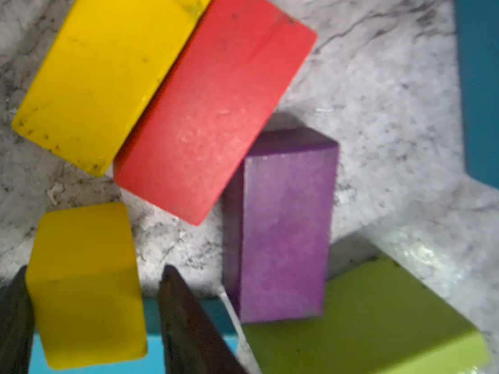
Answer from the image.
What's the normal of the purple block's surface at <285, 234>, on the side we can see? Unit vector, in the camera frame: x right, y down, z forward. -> [0.43, 0.46, -0.78]
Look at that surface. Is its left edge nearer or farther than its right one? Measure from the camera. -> nearer
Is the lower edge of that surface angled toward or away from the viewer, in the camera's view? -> away from the viewer
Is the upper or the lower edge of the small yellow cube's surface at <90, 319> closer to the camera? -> the upper edge
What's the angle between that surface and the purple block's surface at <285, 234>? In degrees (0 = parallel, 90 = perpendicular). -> 1°
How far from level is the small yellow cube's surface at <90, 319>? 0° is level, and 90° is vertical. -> 2°
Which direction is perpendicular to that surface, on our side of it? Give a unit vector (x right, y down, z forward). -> [0.44, 0.45, -0.78]
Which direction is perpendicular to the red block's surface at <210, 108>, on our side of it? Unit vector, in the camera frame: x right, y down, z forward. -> [0.43, 0.46, -0.77]
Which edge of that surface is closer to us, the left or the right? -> the left edge
